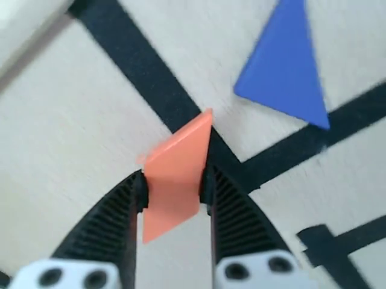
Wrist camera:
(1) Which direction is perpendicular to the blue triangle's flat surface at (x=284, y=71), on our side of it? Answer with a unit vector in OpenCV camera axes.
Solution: [-0.03, 0.47, -0.88]
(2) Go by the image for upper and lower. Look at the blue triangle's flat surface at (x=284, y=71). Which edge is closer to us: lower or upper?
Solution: The upper edge
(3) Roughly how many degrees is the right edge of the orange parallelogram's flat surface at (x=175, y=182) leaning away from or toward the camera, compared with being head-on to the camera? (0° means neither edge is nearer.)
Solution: Away from the camera by 4 deg
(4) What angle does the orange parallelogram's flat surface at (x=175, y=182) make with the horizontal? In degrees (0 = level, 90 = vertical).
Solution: 7 deg
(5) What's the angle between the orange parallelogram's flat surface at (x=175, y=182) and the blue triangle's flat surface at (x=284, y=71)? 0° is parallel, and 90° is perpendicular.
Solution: 9 deg
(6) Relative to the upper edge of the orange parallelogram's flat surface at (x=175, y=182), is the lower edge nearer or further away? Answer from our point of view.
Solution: Further away
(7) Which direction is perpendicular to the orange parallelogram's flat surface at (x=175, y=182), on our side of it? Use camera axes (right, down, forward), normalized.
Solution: [0.11, 0.50, -0.86]
